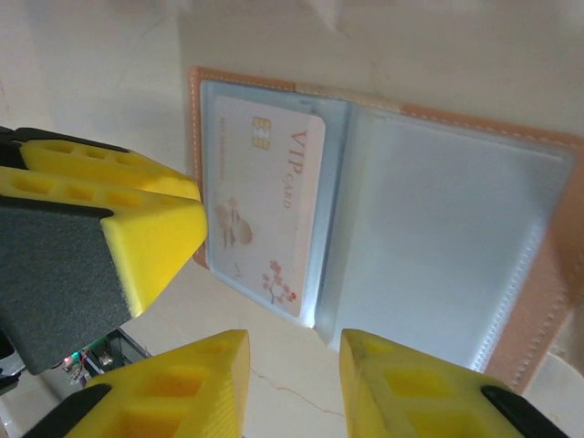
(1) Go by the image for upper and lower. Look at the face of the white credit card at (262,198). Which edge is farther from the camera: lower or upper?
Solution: Lower
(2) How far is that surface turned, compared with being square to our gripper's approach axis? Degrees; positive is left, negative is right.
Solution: 39
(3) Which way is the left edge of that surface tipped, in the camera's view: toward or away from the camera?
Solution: Away
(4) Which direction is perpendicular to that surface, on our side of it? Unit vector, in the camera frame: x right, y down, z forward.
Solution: [-0.63, 0.29, -0.72]
